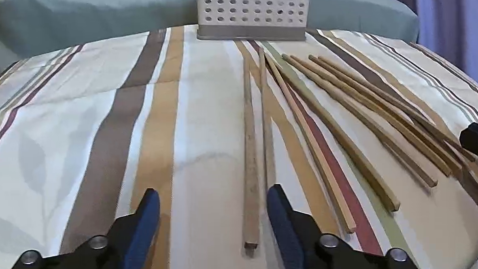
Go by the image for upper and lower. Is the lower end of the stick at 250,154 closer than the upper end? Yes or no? yes
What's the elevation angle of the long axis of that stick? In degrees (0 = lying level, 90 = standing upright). 0°
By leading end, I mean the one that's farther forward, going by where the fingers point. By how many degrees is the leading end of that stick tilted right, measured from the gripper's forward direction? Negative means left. 6
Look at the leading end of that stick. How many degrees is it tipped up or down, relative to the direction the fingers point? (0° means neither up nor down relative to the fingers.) 23° up
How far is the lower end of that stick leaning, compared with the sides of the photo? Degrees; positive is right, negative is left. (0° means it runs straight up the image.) 2
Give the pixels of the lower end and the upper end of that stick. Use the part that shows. 251,248 and 245,59
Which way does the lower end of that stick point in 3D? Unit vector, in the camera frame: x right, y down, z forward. x=-0.01, y=0.63, z=-0.78
